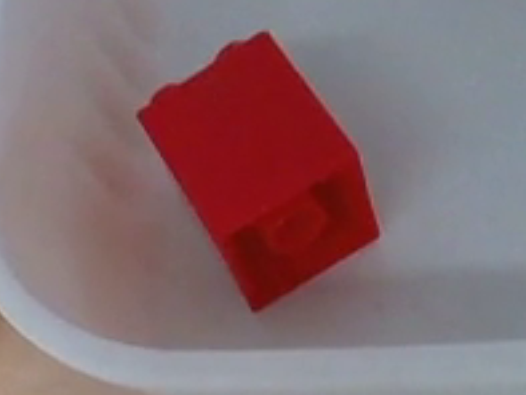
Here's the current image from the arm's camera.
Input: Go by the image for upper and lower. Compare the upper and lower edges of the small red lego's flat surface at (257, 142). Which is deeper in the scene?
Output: Upper
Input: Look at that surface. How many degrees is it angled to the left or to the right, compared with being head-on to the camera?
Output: Left by 17 degrees
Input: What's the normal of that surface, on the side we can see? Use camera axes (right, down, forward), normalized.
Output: (-0.23, -0.53, -0.82)
